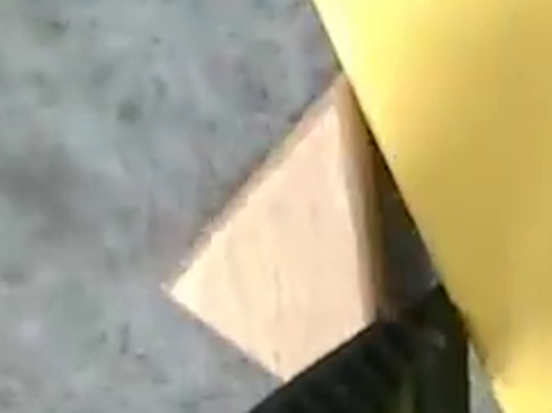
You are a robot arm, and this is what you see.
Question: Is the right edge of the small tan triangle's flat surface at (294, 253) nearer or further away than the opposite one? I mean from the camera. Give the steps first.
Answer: Normal (right, down, forward): [-0.30, 0.42, -0.85]
Result: Nearer.

